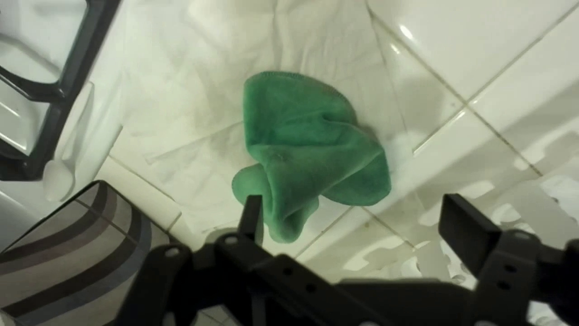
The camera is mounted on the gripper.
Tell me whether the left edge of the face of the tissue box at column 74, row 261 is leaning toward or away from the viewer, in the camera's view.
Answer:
Toward the viewer.
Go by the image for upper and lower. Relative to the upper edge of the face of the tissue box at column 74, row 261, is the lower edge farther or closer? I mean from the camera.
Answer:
Closer.
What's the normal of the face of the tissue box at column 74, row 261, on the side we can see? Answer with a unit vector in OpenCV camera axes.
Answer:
x=0.65, y=-0.58, z=-0.50
